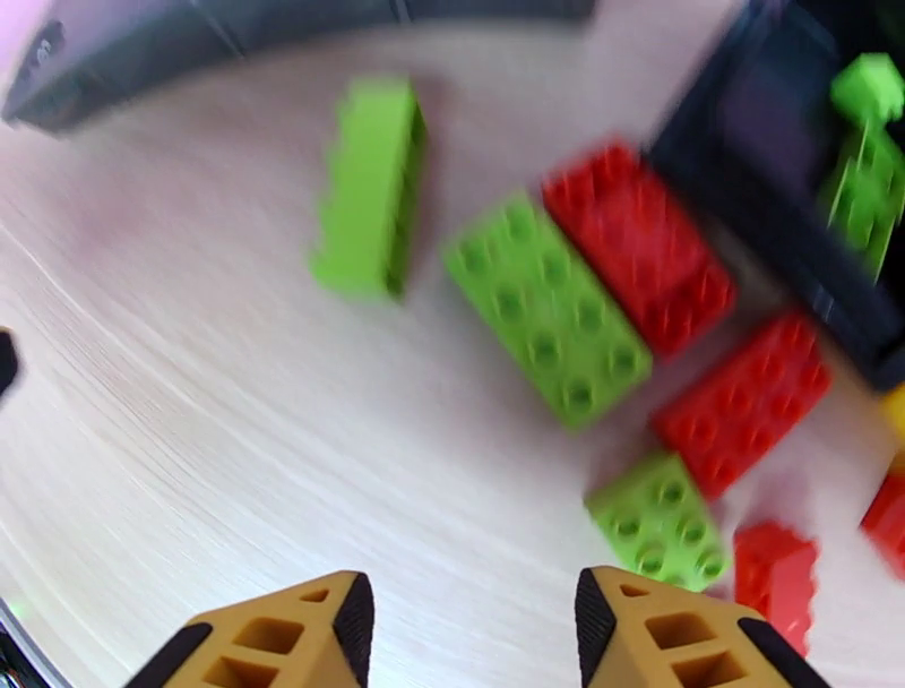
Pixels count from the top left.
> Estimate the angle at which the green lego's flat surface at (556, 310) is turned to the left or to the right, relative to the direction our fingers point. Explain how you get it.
Normal (right, down, forward): x=-0.15, y=-0.04, z=-0.99
Fingers: x=0.03, y=-0.44, z=0.90
Result: 8° left
